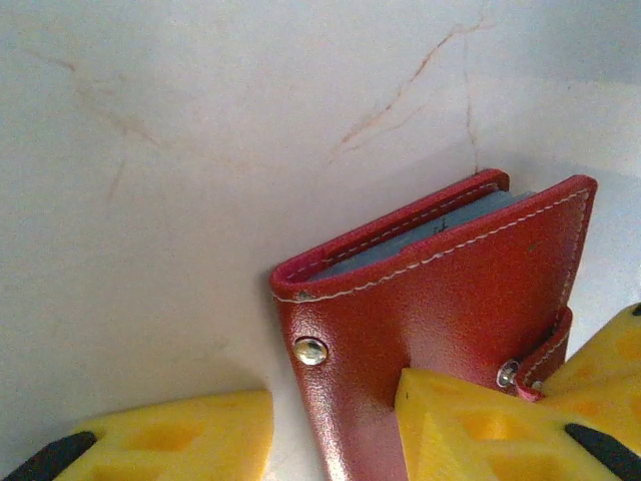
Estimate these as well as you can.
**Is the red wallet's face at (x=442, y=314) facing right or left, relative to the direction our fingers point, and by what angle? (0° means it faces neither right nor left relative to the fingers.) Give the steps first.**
Normal (right, down, forward): (0.42, 0.39, -0.82)
Fingers: (0.01, -0.43, 0.90)
Result: 25° right

